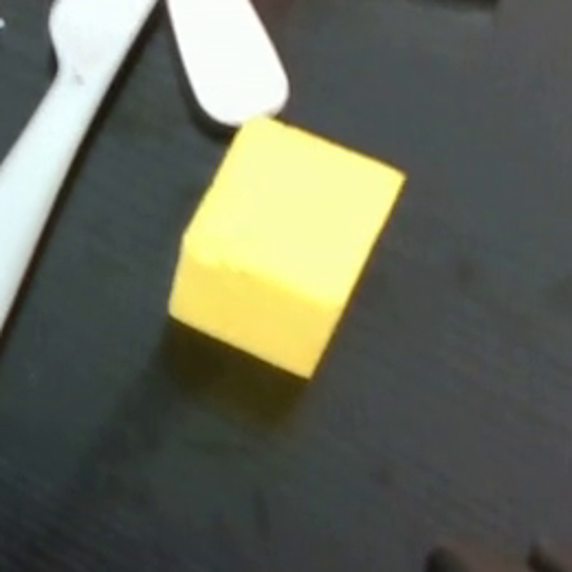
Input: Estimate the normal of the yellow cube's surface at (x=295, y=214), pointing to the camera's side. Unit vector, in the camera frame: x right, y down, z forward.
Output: (0.16, -0.41, -0.90)
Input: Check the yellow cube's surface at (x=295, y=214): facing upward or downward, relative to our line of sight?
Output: Upward.
